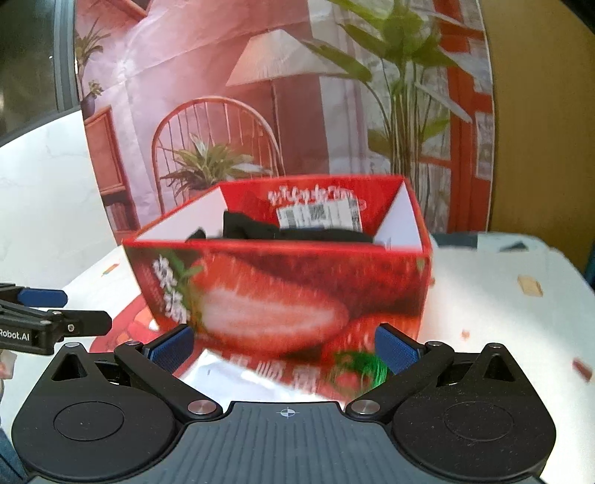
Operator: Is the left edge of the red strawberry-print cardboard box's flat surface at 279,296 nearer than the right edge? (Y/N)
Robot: N
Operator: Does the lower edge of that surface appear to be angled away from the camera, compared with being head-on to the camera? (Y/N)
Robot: Y
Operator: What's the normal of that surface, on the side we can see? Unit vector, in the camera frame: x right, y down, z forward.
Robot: x=-0.28, y=0.43, z=-0.86
